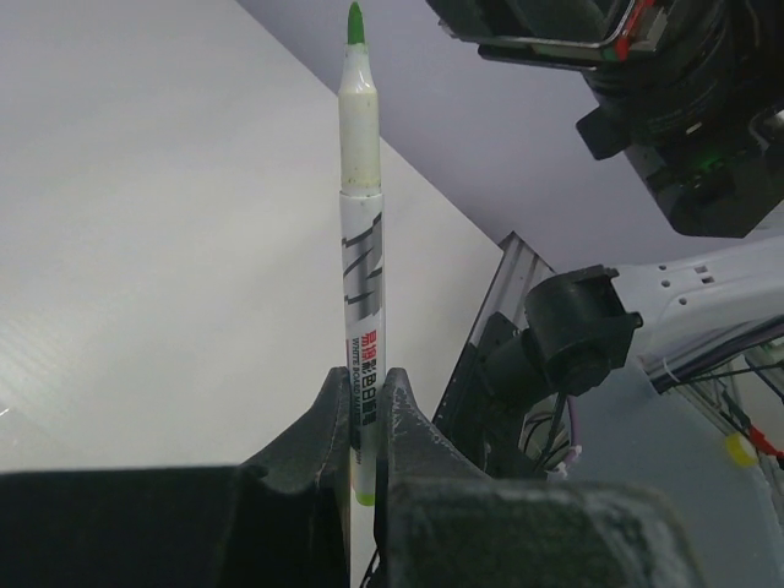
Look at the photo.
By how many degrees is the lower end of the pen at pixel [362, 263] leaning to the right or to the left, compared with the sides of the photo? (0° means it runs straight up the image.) 1 degree to the right
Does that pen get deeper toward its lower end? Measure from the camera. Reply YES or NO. YES
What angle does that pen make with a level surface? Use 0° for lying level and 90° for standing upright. 49 degrees
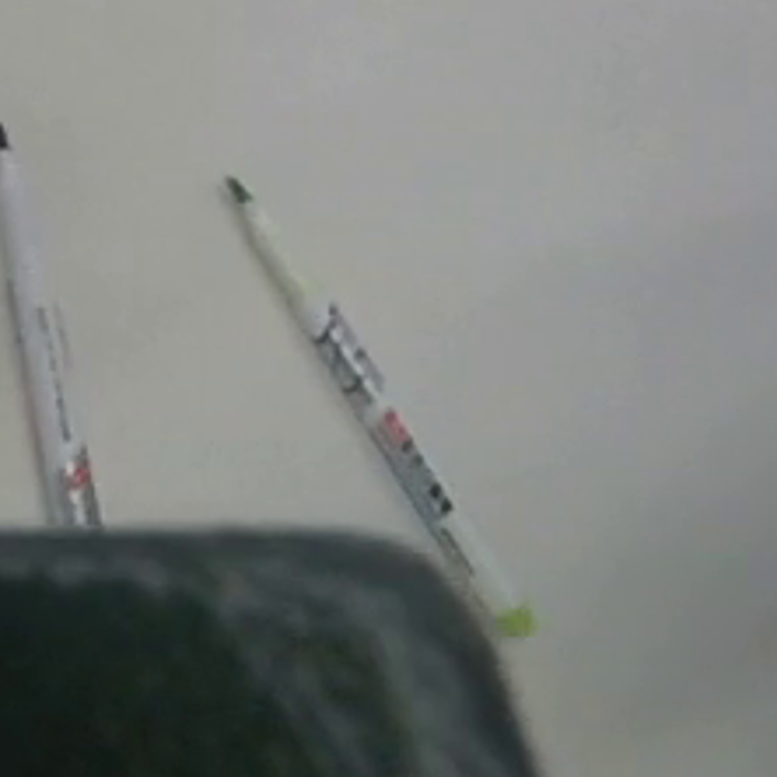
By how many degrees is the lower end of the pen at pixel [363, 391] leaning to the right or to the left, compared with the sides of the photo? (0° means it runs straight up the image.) 33 degrees to the right
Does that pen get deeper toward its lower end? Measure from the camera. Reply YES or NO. YES
